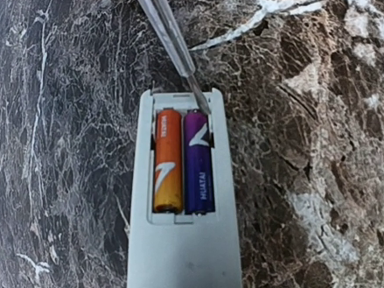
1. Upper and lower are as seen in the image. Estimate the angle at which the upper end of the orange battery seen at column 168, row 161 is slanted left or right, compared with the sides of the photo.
right by 1 degree
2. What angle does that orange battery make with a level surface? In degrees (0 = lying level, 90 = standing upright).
26 degrees
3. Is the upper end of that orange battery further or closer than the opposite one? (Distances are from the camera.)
further
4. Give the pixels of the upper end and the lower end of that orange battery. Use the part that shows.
column 169, row 109 and column 168, row 213
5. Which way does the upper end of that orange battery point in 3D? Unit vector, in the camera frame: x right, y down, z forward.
x=-0.03, y=-0.82, z=0.58
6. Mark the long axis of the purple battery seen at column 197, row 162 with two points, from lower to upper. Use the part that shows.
column 200, row 214 and column 194, row 111
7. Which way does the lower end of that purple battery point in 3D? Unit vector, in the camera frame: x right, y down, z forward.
x=0.05, y=0.82, z=-0.57
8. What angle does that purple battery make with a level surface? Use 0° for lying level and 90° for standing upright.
25 degrees
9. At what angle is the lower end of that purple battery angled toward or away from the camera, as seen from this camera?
toward the camera by 32 degrees
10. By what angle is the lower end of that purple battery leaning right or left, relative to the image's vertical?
right by 4 degrees
